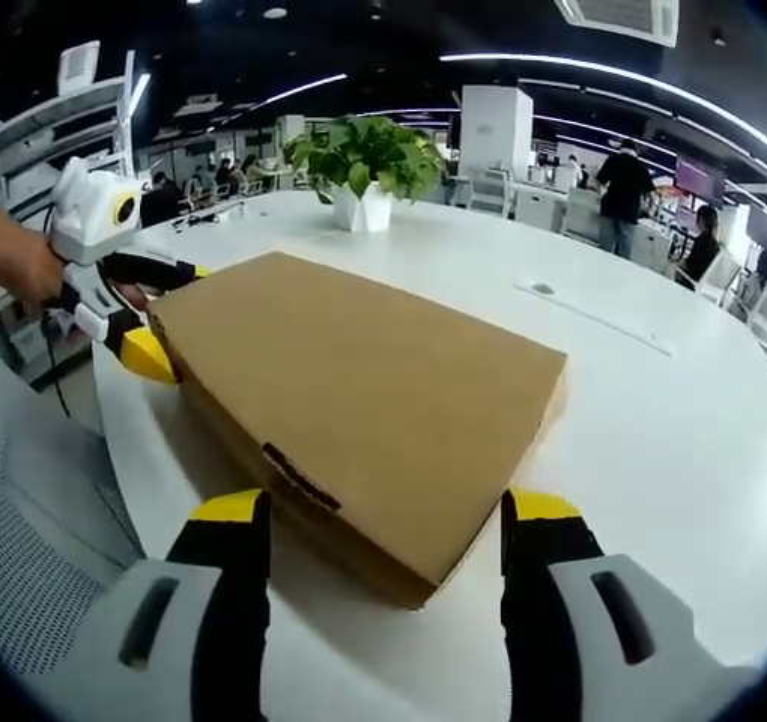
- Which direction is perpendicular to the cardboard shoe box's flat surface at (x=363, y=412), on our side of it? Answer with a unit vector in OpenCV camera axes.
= x=0.01, y=-0.79, z=-0.61
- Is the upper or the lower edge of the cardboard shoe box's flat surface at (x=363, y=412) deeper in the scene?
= Upper
